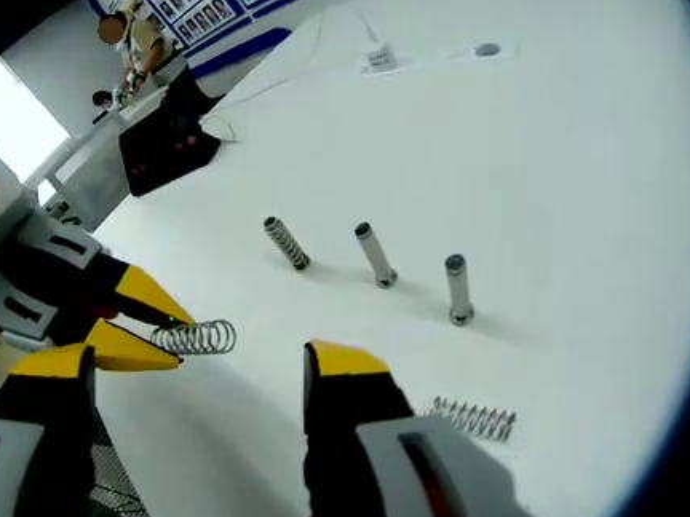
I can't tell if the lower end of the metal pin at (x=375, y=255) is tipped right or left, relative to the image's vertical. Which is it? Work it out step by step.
Ends: lower (x=390, y=286); upper (x=358, y=224)
Result: Right.
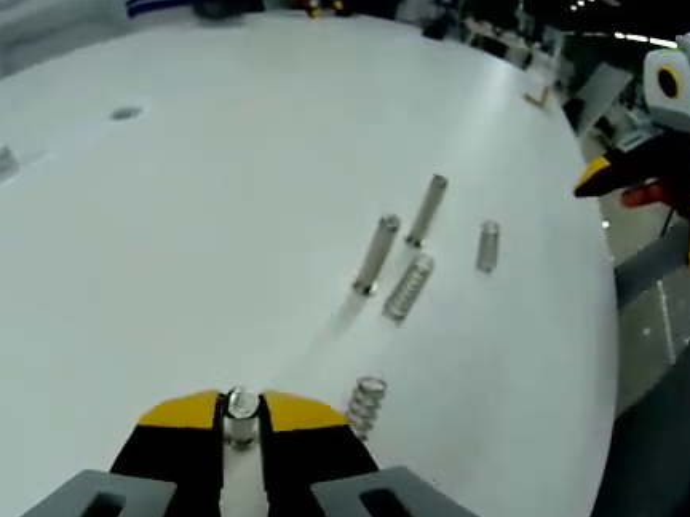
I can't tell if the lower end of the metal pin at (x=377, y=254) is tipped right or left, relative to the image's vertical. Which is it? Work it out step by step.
Ends: lower (x=359, y=294); upper (x=393, y=214)
Result: Left.
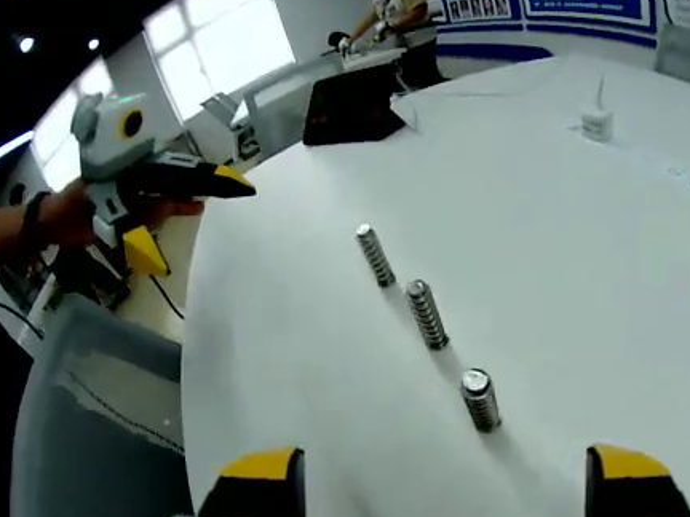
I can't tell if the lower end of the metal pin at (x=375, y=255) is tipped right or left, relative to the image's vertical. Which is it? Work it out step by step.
Ends: lower (x=389, y=285); upper (x=360, y=225)
Result: Right.
